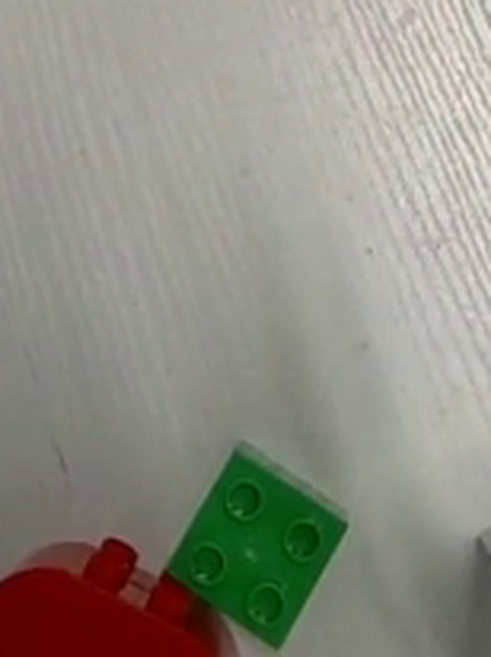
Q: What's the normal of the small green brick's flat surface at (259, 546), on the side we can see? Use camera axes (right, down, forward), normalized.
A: [-0.03, -0.04, -1.00]
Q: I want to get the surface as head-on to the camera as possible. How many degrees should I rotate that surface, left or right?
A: turn it right by 1°
